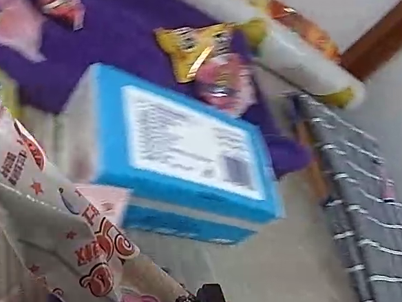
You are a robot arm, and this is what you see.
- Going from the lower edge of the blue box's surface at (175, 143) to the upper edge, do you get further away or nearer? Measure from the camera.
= Further away.
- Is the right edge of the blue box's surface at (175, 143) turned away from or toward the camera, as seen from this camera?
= Away from the camera.
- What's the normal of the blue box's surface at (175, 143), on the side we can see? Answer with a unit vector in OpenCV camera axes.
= x=0.63, y=-0.52, z=-0.58
